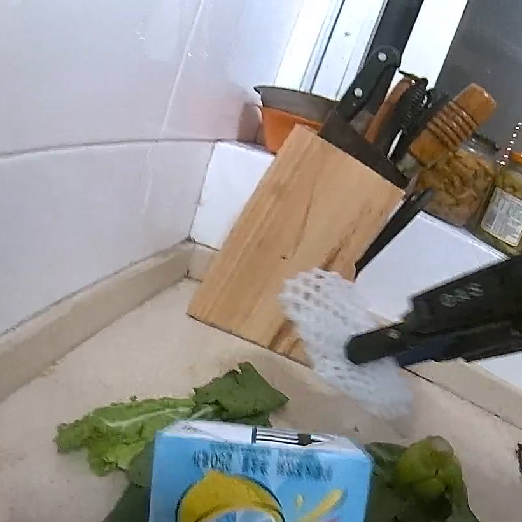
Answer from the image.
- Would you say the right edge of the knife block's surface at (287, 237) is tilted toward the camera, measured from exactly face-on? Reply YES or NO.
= YES
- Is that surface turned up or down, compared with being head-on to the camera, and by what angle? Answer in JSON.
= {"direction": "down", "degrees": 11}
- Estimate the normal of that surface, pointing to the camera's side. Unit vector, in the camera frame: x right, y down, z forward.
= (-0.26, 0.23, -0.94)
